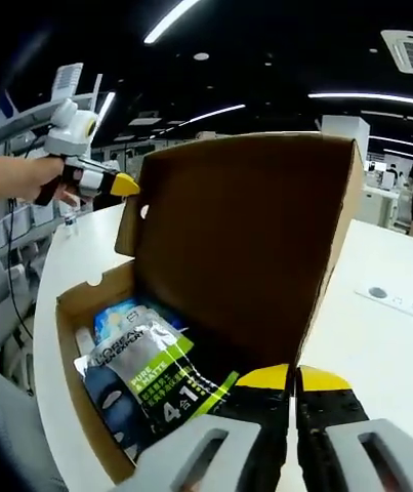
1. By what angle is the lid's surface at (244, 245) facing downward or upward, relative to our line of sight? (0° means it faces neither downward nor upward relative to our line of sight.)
Up by 3 degrees.
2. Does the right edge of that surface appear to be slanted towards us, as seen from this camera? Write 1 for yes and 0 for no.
1
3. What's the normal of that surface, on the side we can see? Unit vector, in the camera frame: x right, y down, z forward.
(-0.77, -0.03, -0.64)
